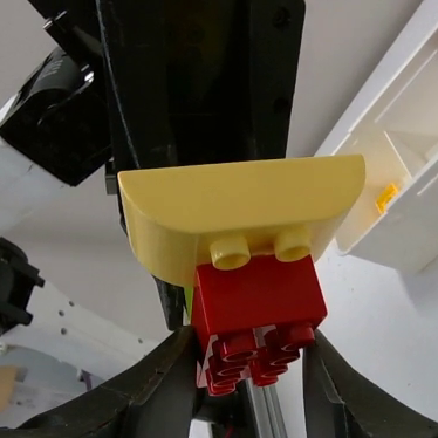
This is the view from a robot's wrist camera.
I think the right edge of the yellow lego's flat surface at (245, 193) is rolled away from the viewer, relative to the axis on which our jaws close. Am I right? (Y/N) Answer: Y
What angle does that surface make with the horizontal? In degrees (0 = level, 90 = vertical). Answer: 67 deg
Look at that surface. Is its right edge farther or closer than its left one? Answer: farther
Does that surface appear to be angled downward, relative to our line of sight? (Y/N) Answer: N
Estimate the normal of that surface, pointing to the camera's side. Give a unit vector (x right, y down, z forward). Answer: x=0.09, y=-0.46, z=-0.88
